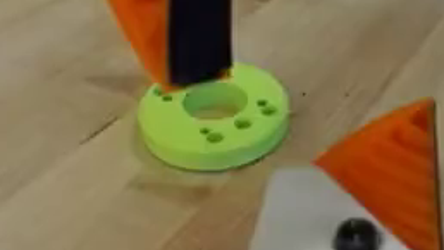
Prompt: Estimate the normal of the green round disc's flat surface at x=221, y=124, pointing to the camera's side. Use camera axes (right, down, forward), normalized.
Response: x=-0.09, y=-0.73, z=-0.67

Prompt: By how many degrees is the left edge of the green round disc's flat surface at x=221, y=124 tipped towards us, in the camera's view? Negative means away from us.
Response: -8

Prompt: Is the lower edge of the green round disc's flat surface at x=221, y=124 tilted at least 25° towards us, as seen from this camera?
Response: Yep

